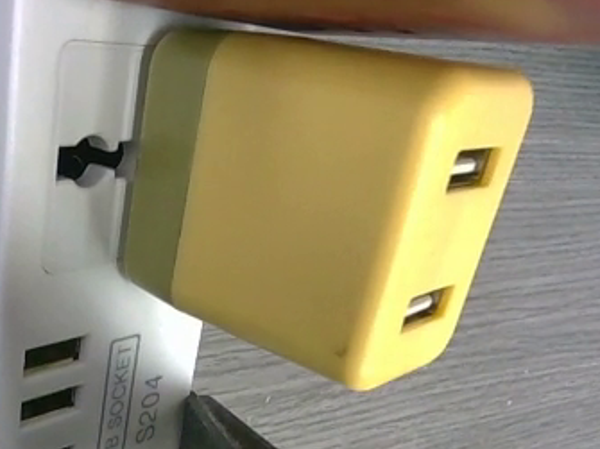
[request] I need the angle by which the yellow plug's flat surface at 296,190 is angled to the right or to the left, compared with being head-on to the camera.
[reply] to the left by 30°
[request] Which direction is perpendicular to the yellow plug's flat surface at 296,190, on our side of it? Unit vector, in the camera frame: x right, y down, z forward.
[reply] [-0.49, 0.09, -0.87]
